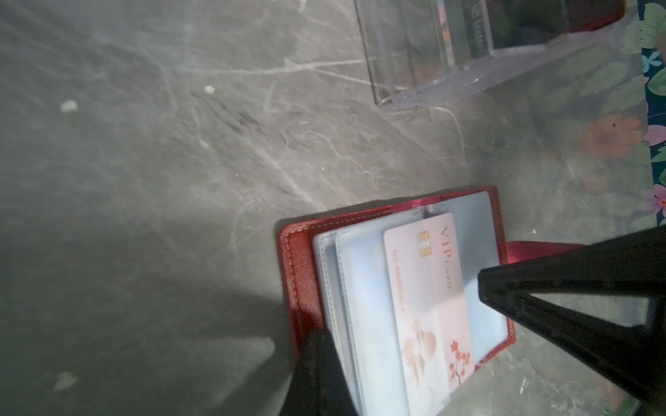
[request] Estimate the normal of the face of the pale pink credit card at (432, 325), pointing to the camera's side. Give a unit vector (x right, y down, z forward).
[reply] [0.51, -0.02, -0.86]
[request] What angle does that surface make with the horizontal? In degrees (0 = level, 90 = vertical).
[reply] 2°
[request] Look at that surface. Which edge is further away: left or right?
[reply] the right edge
